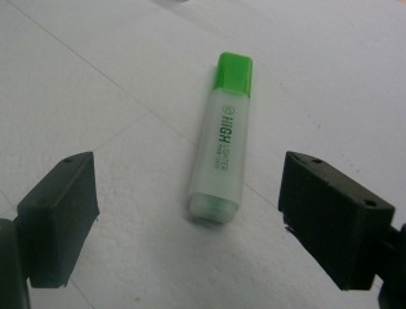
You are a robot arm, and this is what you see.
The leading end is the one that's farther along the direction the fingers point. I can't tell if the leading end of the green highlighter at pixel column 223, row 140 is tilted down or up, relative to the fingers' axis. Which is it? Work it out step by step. Ends: upper column 236, row 53; lower column 210, row 223
Axis, lower to upper (right, down, forward): x=0.16, y=-0.79, z=0.59
Fingers: x=-0.14, y=-0.31, z=0.94
Result: Up
